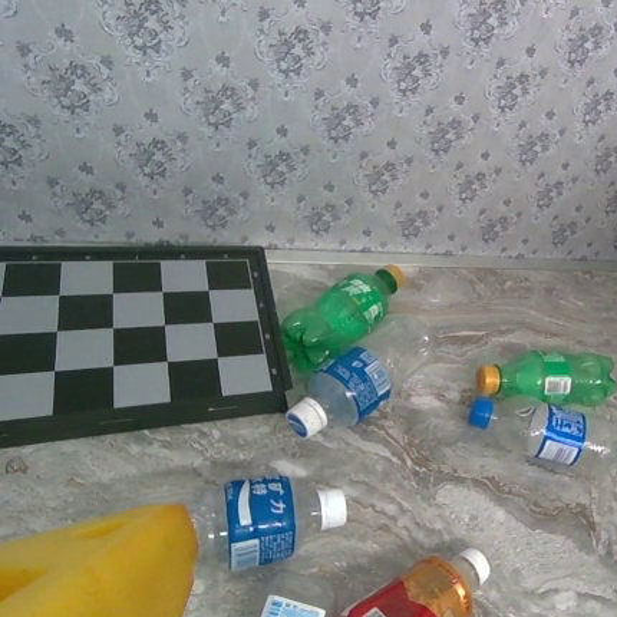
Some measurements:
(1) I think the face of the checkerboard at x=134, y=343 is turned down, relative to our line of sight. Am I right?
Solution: no
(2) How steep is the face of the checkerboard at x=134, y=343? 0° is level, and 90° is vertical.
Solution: 1 deg
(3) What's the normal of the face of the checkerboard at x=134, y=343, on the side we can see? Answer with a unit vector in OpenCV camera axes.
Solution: [0.14, -0.64, -0.75]
